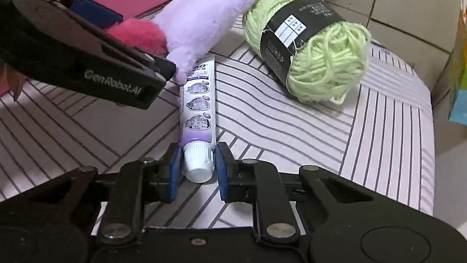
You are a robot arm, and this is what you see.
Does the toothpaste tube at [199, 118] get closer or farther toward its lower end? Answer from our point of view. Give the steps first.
Ends: lower [197, 182]; upper [201, 54]
Axis, upper to lower (right, down, forward): x=0.08, y=0.66, z=-0.75
Result: Closer.

